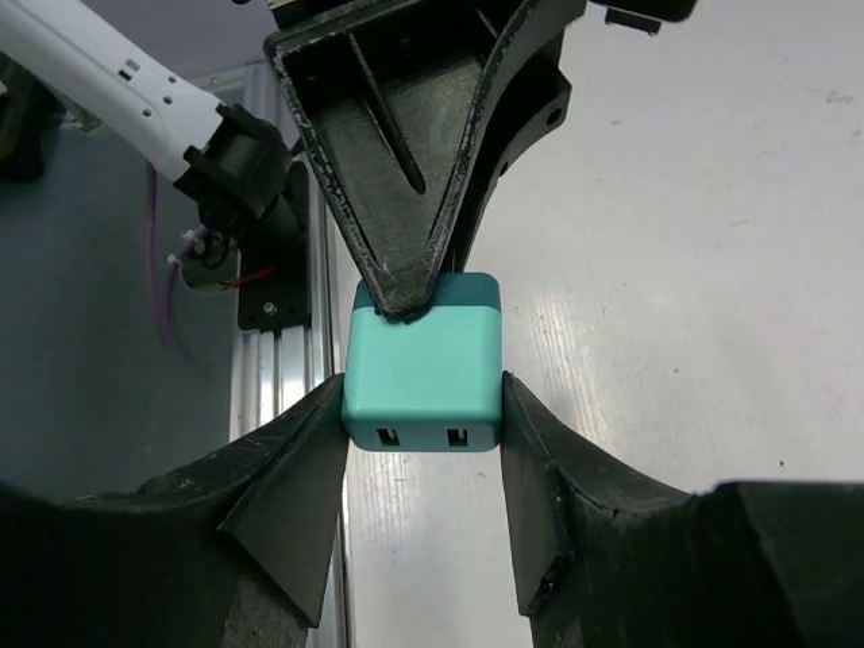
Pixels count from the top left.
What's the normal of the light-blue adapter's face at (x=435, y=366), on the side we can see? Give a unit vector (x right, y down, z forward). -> x=-0.09, y=-0.50, z=-0.86
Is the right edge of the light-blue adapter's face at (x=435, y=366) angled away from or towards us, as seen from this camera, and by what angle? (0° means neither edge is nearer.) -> 6° towards
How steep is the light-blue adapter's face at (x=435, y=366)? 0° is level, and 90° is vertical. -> 6°
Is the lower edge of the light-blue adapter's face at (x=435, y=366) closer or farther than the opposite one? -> closer
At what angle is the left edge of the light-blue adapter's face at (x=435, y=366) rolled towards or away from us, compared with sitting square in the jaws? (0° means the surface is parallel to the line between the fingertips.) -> 4° away
